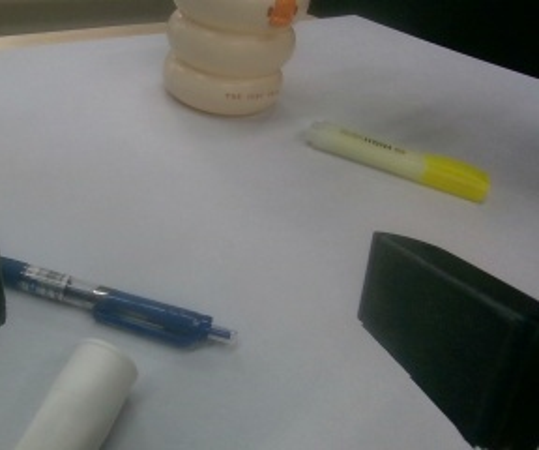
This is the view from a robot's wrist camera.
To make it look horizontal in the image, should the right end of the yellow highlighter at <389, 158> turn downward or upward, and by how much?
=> turn it 17° up
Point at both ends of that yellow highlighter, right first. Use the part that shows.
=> <490, 188> and <305, 132>
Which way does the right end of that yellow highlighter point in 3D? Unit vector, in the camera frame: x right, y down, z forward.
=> [0.93, 0.36, -0.01]
